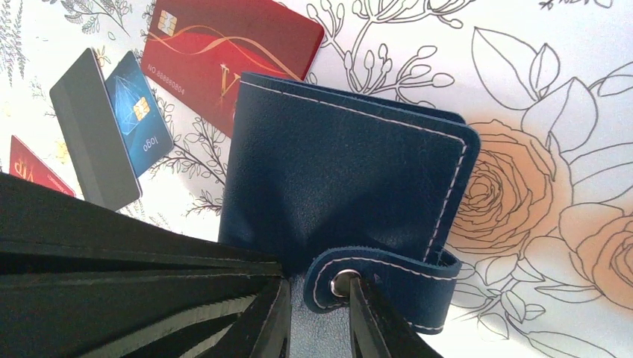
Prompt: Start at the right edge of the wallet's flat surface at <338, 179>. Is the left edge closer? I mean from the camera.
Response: no

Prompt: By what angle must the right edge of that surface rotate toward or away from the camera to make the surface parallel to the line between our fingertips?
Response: turn it away from the camera by 27 degrees

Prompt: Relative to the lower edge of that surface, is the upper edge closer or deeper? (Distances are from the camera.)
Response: closer

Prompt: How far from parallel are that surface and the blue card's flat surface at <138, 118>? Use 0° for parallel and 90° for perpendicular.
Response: 1 degree

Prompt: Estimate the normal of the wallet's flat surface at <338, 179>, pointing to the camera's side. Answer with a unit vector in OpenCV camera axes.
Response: x=-0.48, y=0.14, z=-0.86

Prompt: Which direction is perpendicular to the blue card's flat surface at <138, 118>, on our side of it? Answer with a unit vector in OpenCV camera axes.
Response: x=-0.48, y=0.13, z=-0.87

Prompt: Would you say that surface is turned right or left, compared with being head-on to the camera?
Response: left

